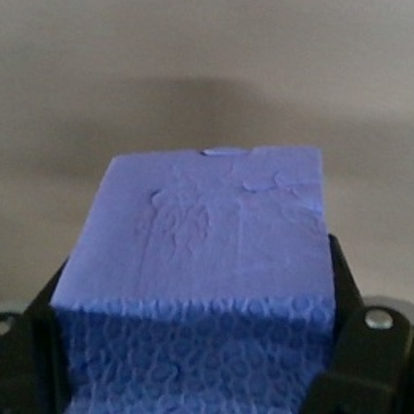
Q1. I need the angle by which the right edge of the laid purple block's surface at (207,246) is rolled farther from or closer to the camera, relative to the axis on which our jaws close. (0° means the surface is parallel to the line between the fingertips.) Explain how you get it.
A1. Normal (right, down, forward): [-0.10, -0.82, -0.57]
Line between the fingertips: [1.00, -0.01, -0.06]
Result: Closer by 3°

